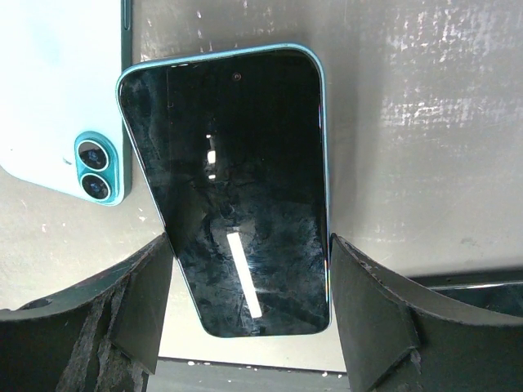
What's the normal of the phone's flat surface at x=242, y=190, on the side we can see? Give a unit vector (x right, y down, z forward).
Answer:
(-0.02, 0.52, -0.85)
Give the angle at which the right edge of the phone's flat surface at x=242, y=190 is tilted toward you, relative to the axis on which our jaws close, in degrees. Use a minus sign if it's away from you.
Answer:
2
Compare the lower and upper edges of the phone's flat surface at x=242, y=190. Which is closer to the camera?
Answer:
The upper edge.
